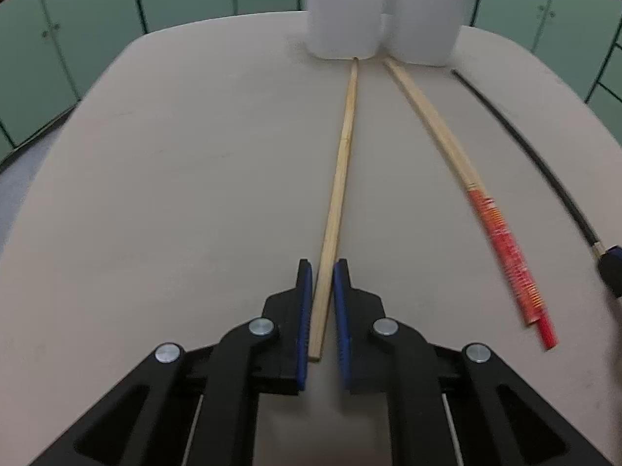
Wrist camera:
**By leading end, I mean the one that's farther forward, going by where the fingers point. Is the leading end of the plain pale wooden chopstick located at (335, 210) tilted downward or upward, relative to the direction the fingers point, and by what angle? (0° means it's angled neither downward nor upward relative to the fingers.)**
37 degrees up

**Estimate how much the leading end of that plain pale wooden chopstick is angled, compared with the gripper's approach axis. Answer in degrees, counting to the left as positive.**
-11

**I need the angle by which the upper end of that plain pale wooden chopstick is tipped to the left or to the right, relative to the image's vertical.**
9 degrees right

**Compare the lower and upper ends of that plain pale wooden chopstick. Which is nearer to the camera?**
lower

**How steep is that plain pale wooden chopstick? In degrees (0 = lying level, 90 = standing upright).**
1 degree

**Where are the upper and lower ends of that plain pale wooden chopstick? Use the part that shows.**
(357, 58) and (311, 361)

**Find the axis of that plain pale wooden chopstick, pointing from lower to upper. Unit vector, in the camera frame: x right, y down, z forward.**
[0.17, -0.85, 0.50]

